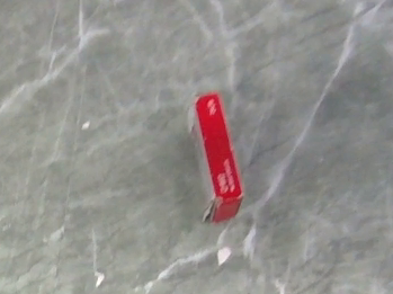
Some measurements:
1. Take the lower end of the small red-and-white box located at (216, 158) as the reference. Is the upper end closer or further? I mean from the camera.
Further.
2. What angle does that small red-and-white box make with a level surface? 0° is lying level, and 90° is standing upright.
3°.
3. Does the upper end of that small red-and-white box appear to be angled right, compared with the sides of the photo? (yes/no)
No.
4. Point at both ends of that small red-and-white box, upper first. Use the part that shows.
(201, 95) and (230, 219)
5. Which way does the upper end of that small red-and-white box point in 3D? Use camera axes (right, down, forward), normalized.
[-0.23, -0.90, 0.37]
